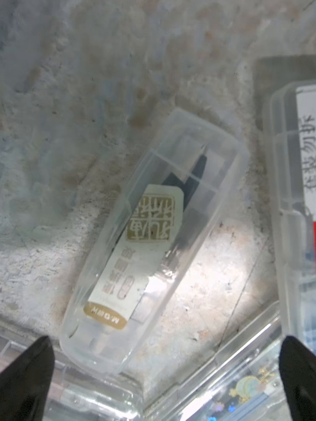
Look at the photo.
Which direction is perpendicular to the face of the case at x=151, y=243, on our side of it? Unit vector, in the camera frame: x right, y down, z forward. [0.03, 0.26, -0.97]
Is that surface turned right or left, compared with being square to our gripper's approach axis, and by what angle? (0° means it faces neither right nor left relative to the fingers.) 4 degrees right
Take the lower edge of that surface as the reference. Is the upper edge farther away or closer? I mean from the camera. closer
